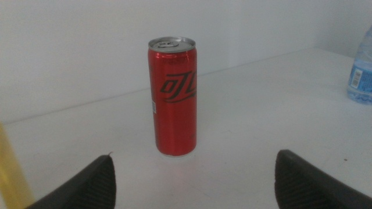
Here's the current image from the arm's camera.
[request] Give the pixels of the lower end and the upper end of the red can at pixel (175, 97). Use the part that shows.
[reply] (177, 155) and (173, 36)
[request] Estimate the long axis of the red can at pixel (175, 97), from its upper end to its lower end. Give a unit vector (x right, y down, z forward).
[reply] (0.00, 0.83, 0.55)
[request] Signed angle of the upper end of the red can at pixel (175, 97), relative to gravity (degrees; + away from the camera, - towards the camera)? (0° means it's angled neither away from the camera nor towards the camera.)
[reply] -4
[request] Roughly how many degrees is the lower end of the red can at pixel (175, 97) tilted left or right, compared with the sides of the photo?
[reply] Right by 2°.
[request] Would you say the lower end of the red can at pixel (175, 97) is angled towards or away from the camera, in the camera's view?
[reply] Away.
